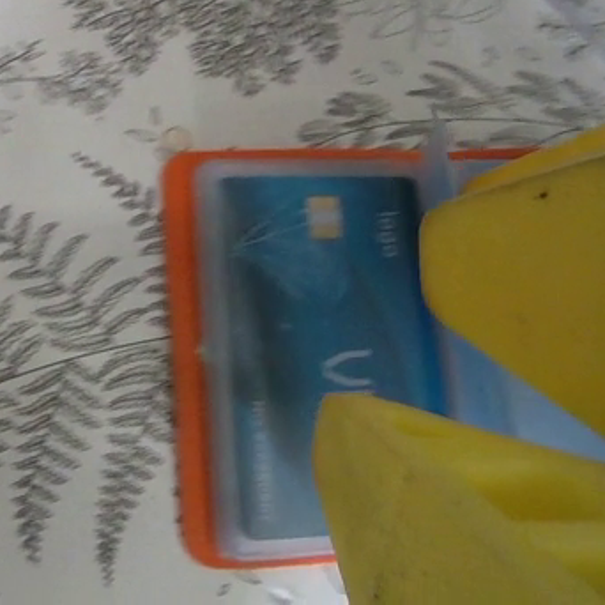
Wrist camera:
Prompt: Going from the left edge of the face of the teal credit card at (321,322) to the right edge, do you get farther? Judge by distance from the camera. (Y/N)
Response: Y

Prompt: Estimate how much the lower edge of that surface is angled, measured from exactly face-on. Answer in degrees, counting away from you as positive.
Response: -2

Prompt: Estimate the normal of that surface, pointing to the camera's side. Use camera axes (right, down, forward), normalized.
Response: (0.42, -0.06, -0.91)

